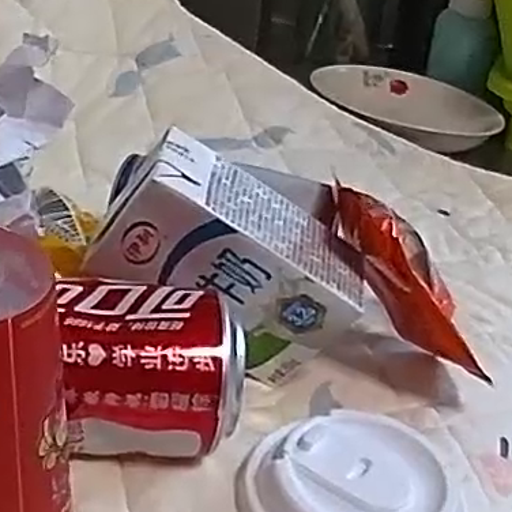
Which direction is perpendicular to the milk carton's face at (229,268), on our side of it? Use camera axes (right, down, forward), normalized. x=-0.10, y=0.61, z=-0.79
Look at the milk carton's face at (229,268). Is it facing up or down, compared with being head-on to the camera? Down
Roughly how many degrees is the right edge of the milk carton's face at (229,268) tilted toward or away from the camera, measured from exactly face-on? Toward the camera by 9°
